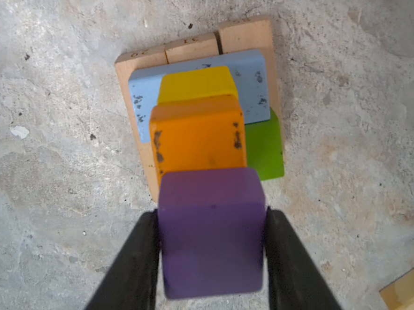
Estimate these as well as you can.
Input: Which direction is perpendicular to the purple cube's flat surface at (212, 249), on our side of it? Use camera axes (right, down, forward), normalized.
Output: (0.02, 0.48, -0.88)
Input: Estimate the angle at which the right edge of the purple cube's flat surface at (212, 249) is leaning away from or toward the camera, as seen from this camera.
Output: away by 3°
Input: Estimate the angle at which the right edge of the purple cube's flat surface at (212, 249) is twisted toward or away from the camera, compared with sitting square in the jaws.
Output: away by 1°
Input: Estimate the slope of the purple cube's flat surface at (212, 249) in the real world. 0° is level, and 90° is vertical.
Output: 4°
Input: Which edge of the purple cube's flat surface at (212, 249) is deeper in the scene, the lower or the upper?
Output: lower
